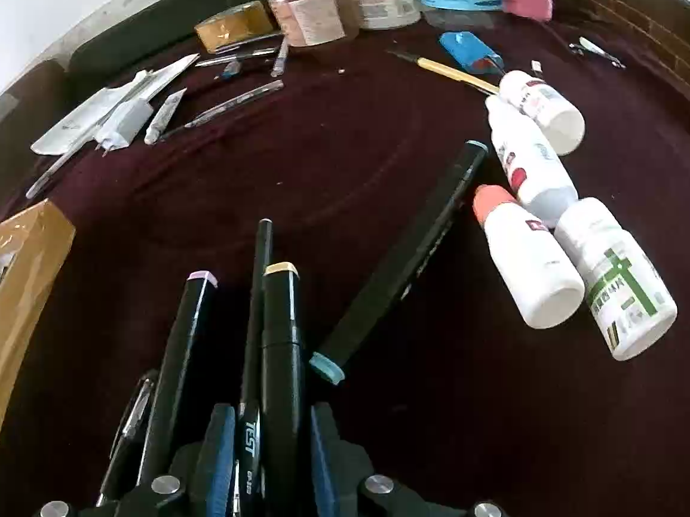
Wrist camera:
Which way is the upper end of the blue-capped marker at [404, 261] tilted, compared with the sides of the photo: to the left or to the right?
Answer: to the right
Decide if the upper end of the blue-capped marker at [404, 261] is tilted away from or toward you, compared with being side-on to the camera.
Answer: away from me
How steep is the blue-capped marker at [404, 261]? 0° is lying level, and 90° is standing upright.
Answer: 0 degrees
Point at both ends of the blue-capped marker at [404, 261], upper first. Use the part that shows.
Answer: [482, 143] and [317, 376]
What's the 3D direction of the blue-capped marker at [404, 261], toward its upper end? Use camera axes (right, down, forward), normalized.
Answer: (0.58, -0.70, 0.42)
